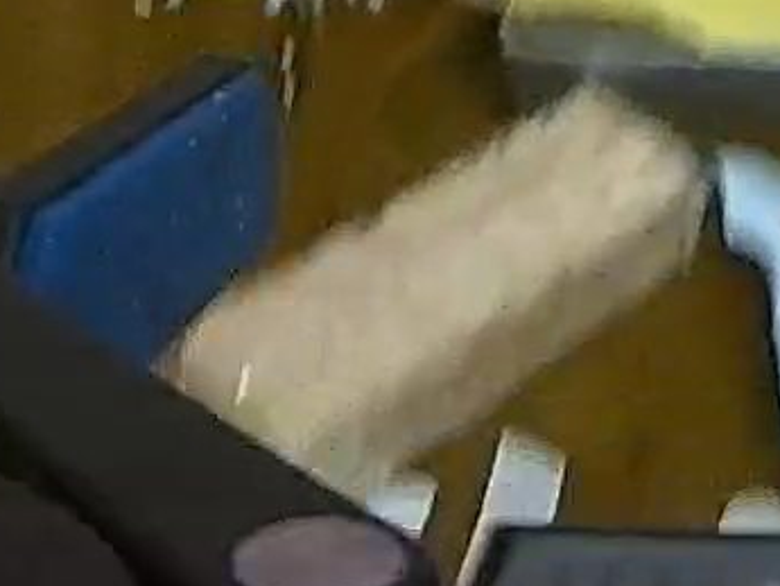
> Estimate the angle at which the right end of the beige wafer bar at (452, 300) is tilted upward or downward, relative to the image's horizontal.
33° up.
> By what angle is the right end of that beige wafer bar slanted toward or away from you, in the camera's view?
40° away.
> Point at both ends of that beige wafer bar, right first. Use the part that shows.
(687, 142) and (215, 452)
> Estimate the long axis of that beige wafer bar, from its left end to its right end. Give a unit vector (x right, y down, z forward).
[0.67, -0.43, 0.60]
